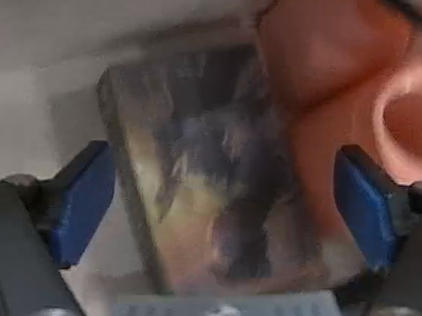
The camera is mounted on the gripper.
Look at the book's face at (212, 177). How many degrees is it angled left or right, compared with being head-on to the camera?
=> Right by 21 degrees
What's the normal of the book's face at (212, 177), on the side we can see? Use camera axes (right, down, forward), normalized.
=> [0.34, -0.16, -0.92]
